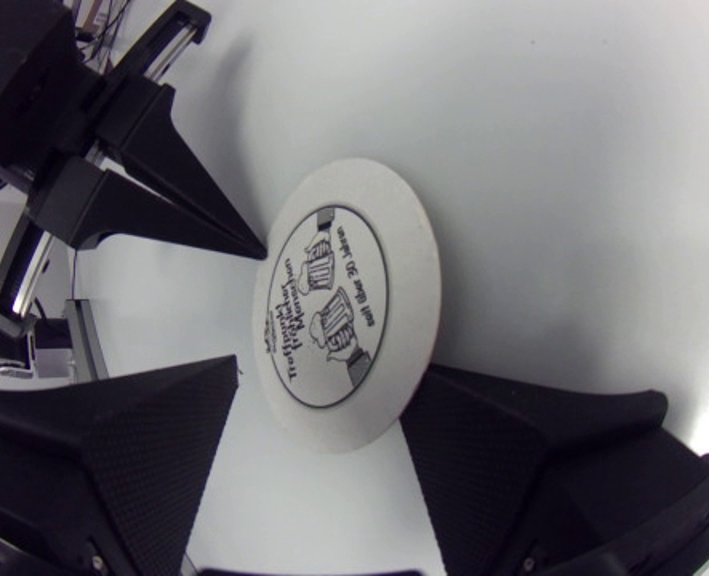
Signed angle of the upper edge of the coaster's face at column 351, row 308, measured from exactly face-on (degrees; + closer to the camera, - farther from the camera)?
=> -6
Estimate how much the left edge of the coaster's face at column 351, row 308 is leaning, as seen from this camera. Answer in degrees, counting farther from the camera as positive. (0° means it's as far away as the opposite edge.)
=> 46
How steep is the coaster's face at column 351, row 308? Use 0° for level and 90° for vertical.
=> 10°
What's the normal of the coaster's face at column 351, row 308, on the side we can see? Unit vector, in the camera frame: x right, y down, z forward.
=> [-0.71, -0.11, -0.70]
